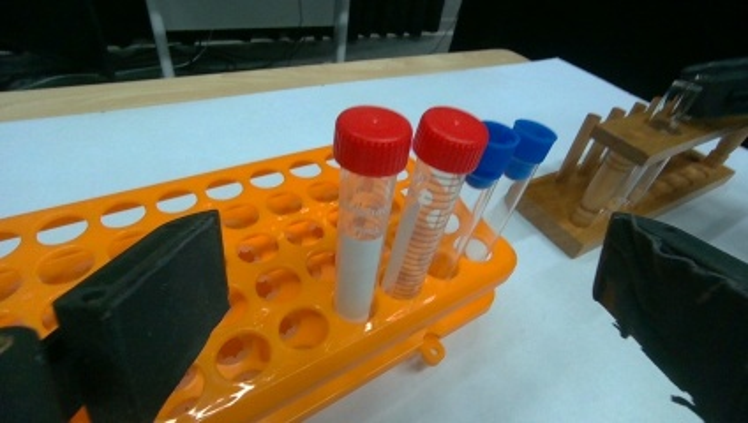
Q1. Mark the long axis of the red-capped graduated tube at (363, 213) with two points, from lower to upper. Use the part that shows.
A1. (351, 321) and (375, 106)

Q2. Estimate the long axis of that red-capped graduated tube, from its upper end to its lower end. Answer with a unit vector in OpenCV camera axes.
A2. x=-0.10, y=0.68, z=0.72

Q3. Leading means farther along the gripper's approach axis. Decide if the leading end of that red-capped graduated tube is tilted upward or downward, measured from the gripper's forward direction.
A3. Down

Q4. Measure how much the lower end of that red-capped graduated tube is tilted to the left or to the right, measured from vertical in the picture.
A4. Left by 6 degrees

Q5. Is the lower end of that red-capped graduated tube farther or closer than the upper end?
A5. Farther

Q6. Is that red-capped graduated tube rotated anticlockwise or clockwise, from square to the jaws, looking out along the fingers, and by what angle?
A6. Clockwise by 6 degrees

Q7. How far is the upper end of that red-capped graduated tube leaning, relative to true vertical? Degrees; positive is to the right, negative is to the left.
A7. -2

